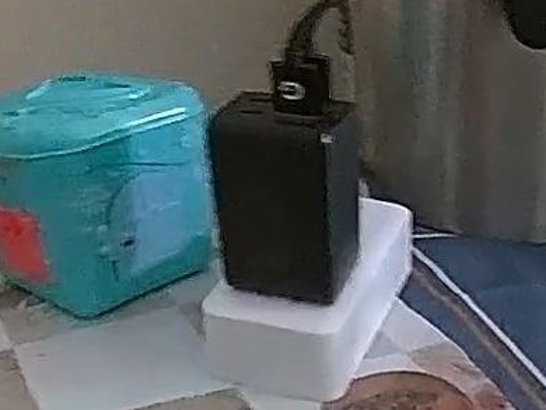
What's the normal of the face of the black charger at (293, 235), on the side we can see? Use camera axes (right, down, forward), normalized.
x=-0.27, y=0.42, z=-0.86

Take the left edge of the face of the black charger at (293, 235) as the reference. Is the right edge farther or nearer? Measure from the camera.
Nearer.

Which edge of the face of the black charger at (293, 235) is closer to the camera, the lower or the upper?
The upper edge.

